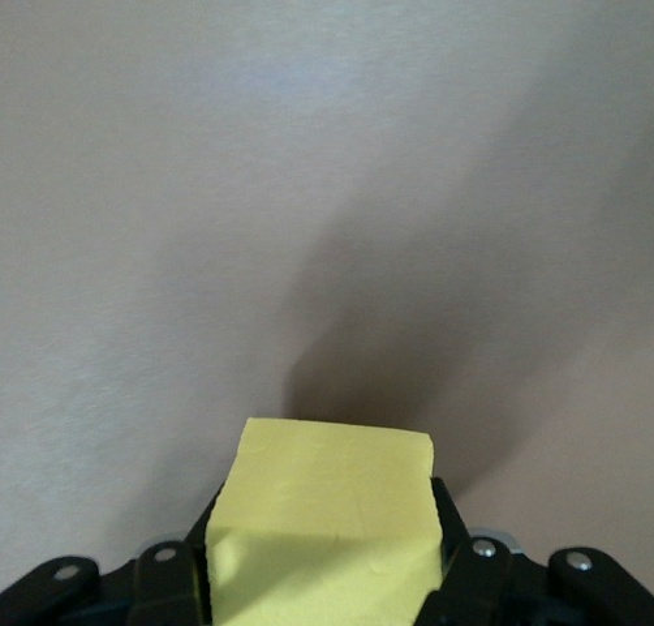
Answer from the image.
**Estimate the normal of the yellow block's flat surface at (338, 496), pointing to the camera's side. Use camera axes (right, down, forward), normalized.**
(0.05, -0.95, -0.32)

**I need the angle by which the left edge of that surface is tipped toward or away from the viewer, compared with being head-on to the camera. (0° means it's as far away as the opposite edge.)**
4 degrees toward

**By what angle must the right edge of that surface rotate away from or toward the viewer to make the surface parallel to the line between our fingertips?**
turn it 5 degrees toward the viewer

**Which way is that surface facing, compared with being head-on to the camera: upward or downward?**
up

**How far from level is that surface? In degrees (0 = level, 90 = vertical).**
85 degrees

